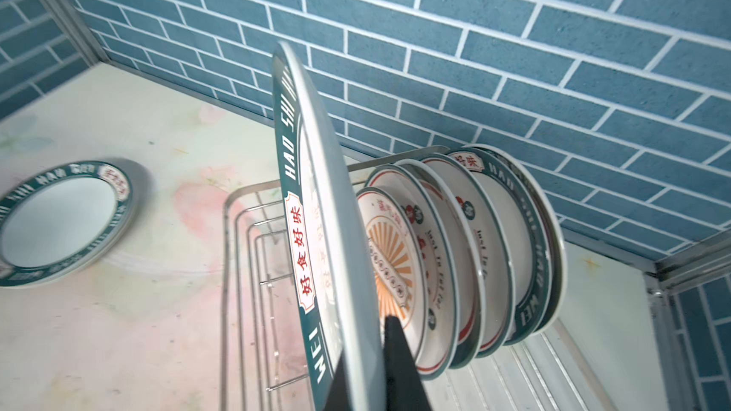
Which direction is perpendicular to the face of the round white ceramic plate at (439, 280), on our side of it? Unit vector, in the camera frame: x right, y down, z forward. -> (-0.83, -0.02, -0.56)
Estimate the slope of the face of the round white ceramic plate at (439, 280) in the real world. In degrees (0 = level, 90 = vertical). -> 64°.
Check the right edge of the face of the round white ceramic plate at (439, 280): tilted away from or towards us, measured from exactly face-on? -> Towards.
